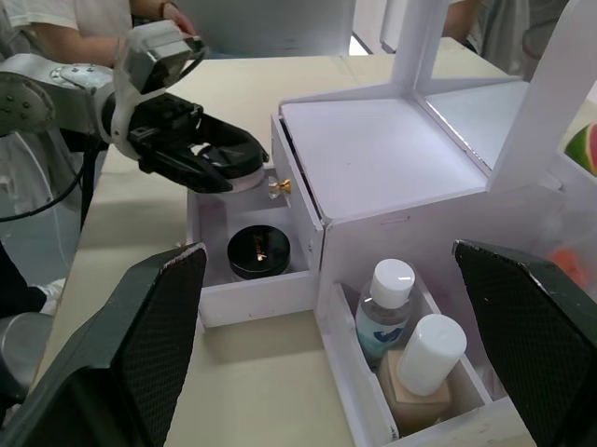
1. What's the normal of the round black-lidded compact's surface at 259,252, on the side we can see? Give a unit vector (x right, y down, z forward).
x=0.02, y=-0.67, z=-0.74
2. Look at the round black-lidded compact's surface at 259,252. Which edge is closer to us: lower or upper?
the lower edge
